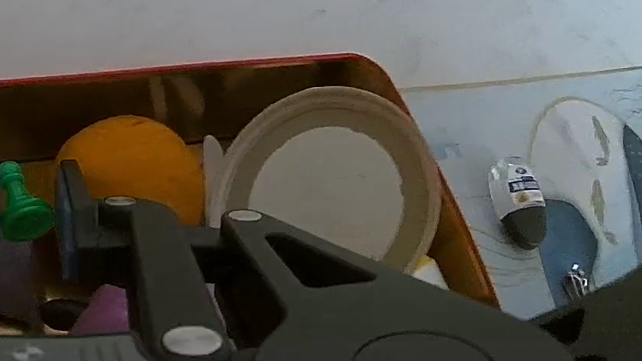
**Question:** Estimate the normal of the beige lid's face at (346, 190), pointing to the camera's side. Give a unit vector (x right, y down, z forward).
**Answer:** (-0.14, -0.19, -0.97)

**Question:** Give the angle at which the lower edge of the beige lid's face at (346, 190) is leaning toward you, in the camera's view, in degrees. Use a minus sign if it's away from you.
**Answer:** 10

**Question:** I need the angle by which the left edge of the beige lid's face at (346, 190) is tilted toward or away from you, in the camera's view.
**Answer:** 6° away from me

